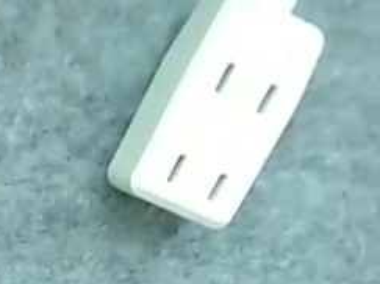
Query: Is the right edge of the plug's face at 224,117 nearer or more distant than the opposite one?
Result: more distant
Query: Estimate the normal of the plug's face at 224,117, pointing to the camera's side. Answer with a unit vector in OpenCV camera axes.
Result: (0.39, 0.08, -0.92)
